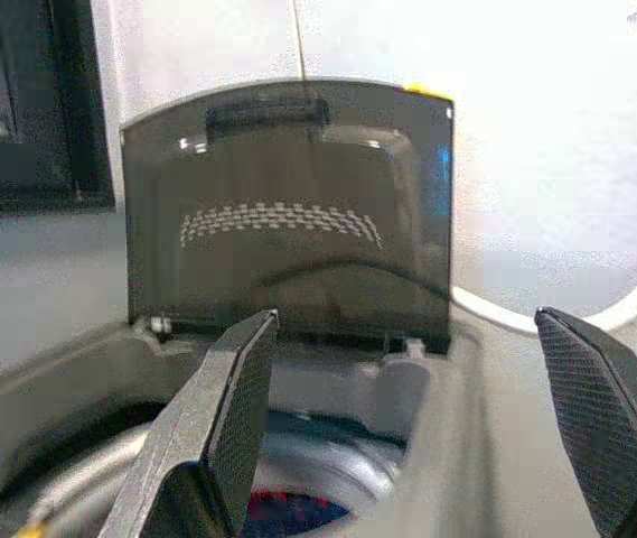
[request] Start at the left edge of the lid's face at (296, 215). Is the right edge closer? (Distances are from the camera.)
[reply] yes
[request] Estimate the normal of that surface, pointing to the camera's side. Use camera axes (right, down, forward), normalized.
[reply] [-0.39, 0.13, -0.91]
